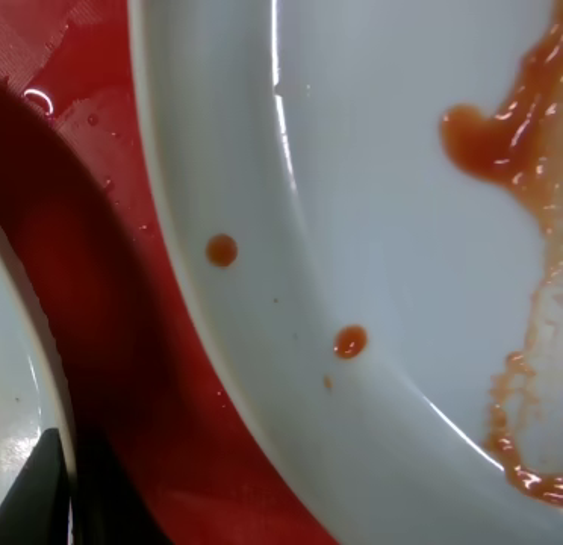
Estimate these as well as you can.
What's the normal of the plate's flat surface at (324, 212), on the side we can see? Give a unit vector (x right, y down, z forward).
[0.06, 0.20, -0.98]
